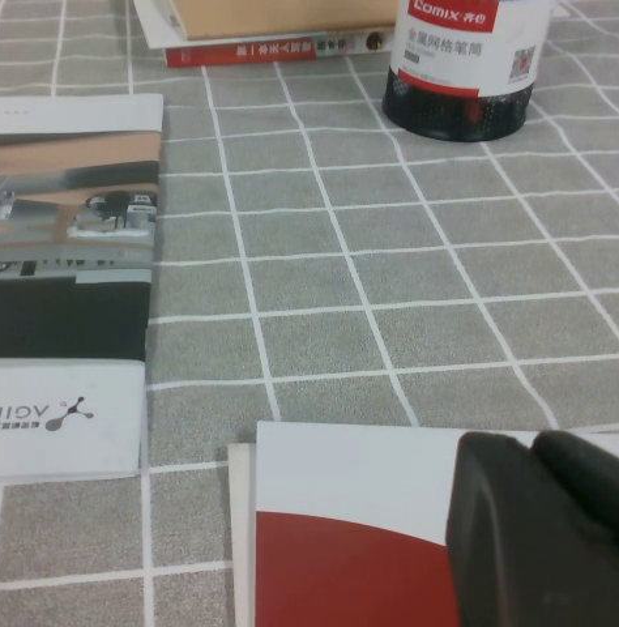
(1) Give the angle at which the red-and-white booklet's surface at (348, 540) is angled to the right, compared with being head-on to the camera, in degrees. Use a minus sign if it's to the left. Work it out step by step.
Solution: Normal (right, down, forward): x=0.06, y=-0.77, z=-0.64
Result: 7
